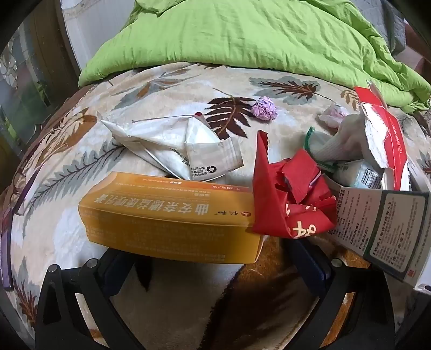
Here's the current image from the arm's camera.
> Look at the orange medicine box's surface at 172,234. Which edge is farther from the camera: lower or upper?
Lower
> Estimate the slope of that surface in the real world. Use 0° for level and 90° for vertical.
51 degrees
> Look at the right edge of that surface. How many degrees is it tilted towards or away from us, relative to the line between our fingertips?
0 degrees
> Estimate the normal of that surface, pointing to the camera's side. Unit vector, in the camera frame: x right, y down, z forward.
[0.02, 0.23, -0.97]
